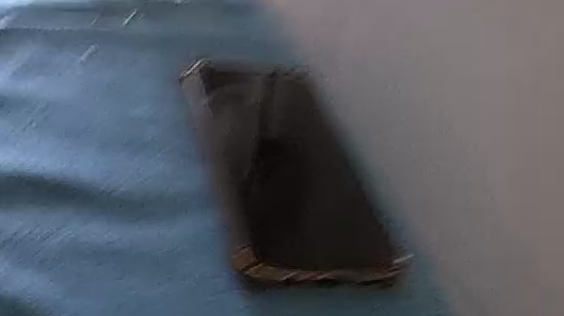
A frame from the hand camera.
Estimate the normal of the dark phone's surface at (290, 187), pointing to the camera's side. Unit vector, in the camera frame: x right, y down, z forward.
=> (0.23, -0.78, -0.58)
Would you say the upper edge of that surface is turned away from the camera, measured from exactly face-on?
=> yes
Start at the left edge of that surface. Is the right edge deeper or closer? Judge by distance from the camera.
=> deeper
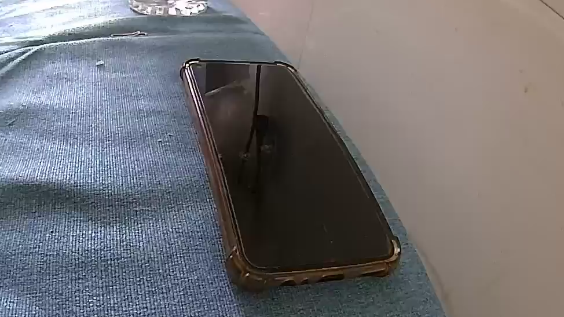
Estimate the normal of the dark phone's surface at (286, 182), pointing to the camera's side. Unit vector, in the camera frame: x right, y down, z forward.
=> (0.24, -0.73, -0.64)
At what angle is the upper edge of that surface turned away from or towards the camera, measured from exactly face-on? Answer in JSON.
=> {"direction": "away", "degrees": 45}
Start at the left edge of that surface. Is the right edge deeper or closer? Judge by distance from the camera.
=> deeper
